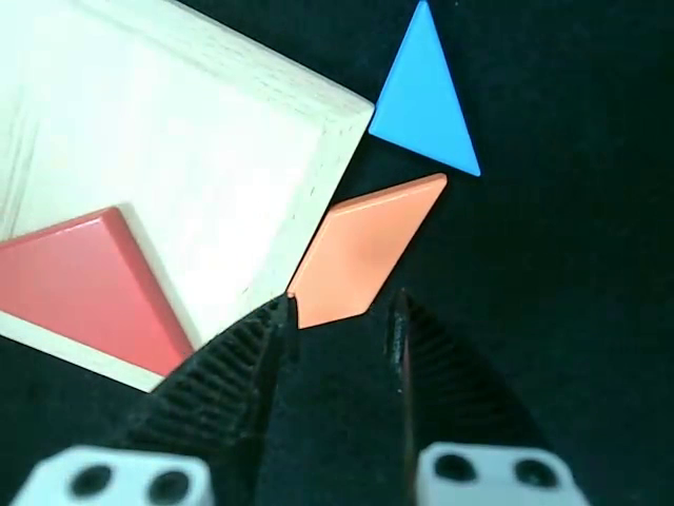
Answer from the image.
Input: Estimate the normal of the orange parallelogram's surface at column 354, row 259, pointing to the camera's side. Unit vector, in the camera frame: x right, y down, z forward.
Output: x=-0.01, y=0.45, z=-0.89
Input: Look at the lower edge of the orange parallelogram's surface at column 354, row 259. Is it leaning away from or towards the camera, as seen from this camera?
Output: away
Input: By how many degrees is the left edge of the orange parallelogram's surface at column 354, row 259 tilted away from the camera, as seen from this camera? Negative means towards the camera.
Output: -2
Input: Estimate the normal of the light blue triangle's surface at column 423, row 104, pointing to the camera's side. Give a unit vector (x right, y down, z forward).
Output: x=-0.03, y=0.41, z=-0.91
